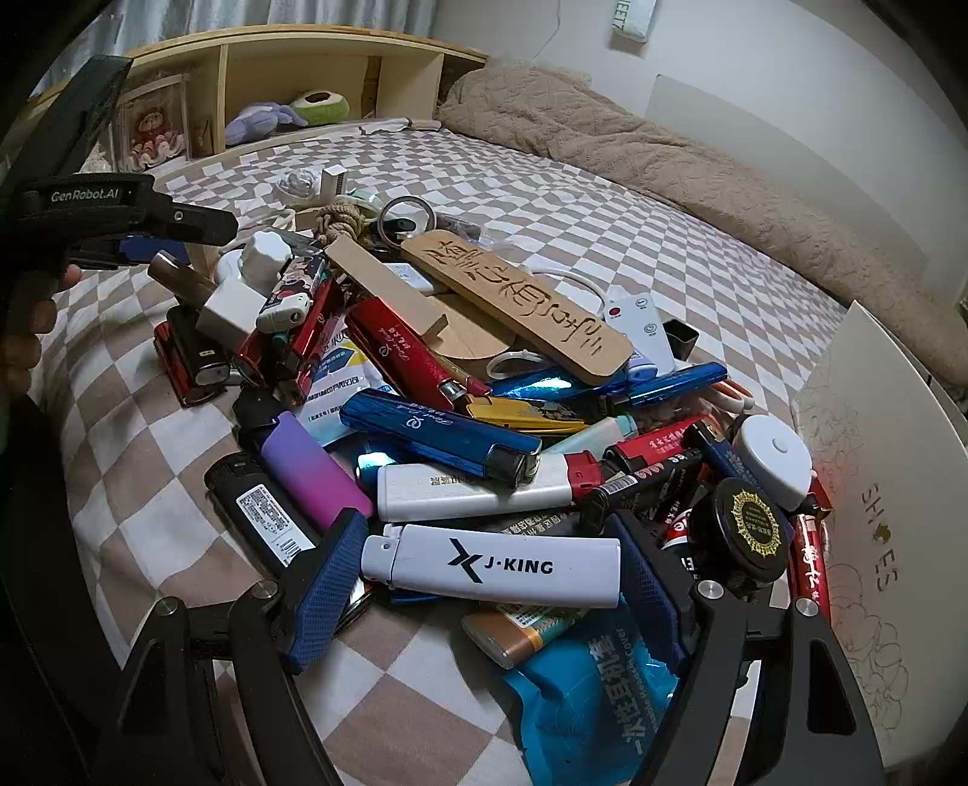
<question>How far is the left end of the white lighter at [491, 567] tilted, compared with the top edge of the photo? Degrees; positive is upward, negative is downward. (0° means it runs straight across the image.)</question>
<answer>5</answer>
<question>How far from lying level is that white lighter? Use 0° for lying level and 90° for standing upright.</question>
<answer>17 degrees</answer>
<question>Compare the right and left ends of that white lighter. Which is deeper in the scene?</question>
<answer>left</answer>
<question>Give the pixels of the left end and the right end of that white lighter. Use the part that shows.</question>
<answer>[363, 549] and [620, 573]</answer>
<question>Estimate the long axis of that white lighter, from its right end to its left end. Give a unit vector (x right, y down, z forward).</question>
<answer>x=-0.98, y=-0.02, z=0.19</answer>
